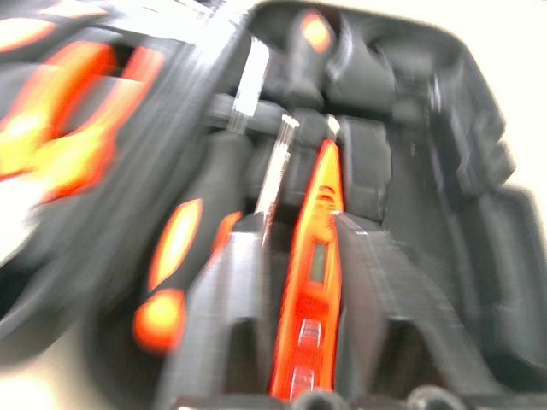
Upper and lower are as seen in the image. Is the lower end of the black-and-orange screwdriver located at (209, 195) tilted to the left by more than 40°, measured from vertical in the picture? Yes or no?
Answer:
no
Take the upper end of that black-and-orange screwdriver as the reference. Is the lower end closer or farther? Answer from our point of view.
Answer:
closer
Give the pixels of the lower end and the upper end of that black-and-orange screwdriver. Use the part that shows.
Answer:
(146, 350) and (271, 47)
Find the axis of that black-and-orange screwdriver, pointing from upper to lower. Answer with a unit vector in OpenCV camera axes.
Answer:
x=-0.17, y=0.74, z=-0.65
